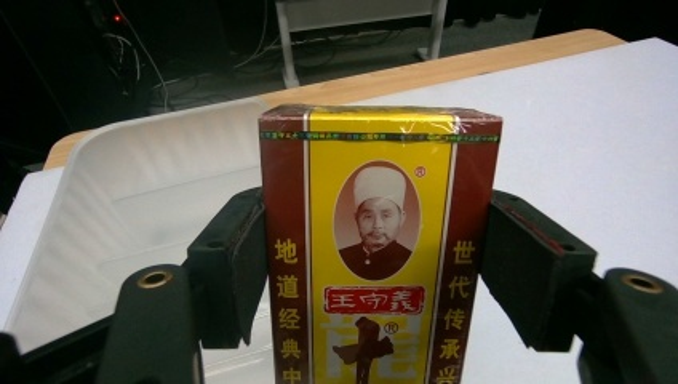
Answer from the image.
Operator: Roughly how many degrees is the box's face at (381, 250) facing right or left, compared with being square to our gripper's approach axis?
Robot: right by 1 degree
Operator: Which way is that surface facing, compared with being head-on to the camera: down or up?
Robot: down
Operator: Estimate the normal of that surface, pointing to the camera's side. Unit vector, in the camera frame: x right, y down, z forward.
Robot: x=0.02, y=0.26, z=-0.97
